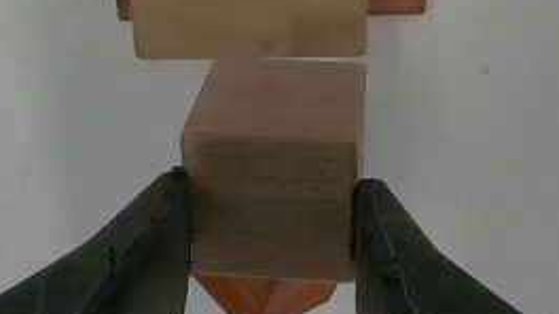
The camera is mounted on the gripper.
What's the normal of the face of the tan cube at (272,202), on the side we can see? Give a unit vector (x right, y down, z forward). x=-0.12, y=0.54, z=-0.84
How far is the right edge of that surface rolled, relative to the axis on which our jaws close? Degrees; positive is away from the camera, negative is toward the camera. -5
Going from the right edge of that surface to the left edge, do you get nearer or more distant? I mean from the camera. More distant.
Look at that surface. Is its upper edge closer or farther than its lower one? Closer.
